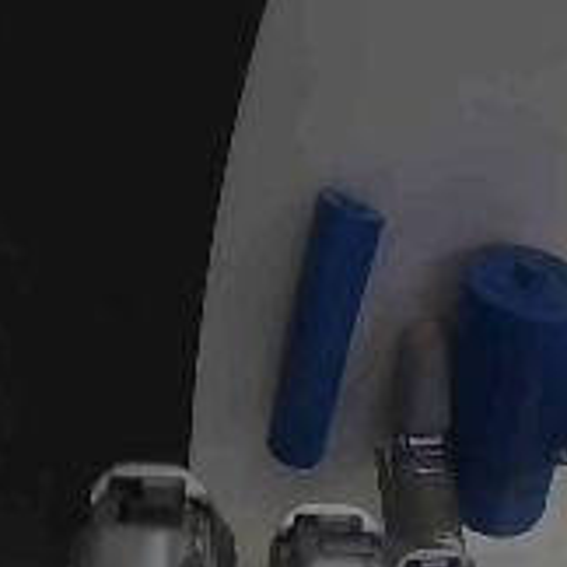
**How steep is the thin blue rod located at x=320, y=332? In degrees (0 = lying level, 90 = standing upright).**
2 deg

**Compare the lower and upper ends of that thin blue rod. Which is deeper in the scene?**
lower

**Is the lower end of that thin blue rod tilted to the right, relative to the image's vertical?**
no

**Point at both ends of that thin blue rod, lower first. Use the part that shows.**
x=294, y=467 and x=353, y=198

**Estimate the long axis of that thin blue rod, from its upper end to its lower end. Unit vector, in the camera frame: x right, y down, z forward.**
(-0.21, 0.92, 0.33)

